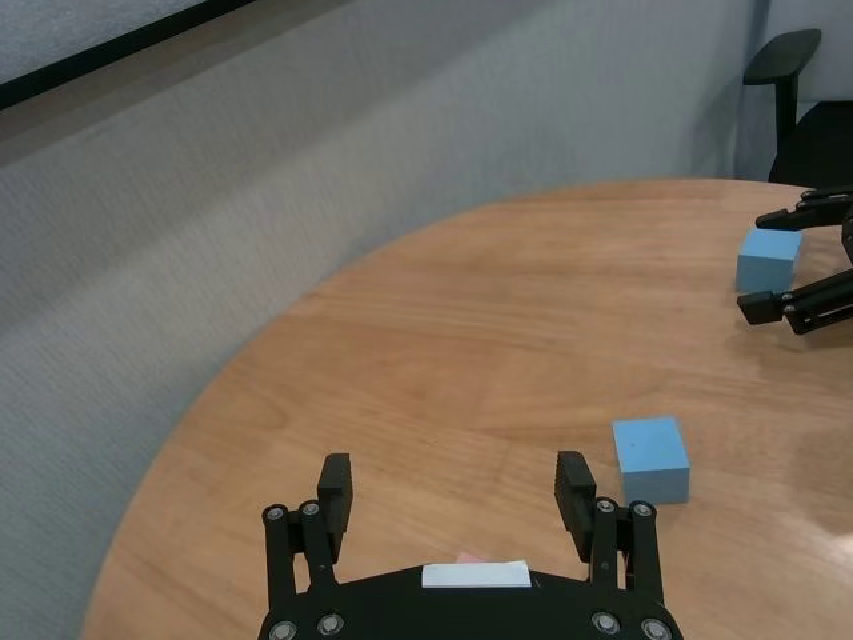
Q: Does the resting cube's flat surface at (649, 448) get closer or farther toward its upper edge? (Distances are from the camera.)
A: farther
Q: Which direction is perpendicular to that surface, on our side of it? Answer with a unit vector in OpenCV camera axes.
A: (-0.27, -0.76, -0.59)
